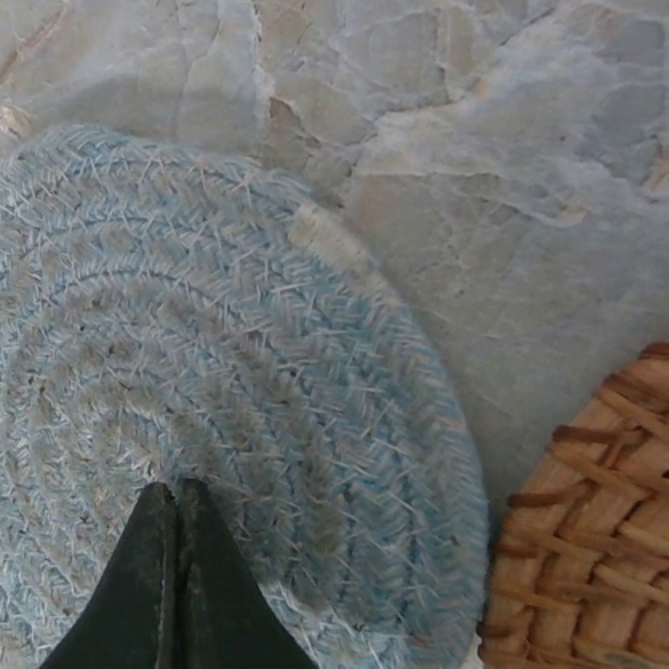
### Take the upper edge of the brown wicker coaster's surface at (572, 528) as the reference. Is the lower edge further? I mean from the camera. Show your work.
Normal (right, down, forward): [-0.25, 0.21, -0.94]
Result: Yes

